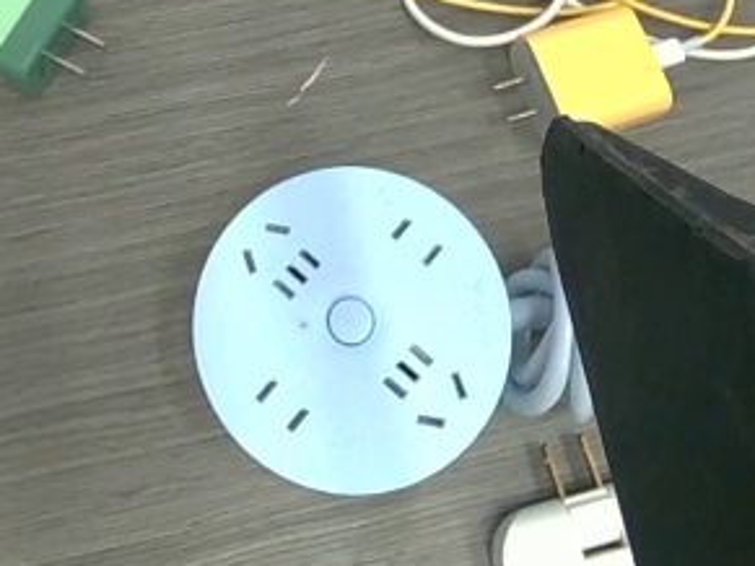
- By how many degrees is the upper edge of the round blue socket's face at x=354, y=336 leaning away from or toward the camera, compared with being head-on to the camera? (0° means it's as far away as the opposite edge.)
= Away by 6 deg.
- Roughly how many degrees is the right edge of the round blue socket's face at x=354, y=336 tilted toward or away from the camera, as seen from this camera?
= Away by 1 deg.
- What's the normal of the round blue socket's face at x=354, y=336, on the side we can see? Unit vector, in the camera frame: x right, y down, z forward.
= x=0.03, y=-0.16, z=-0.99
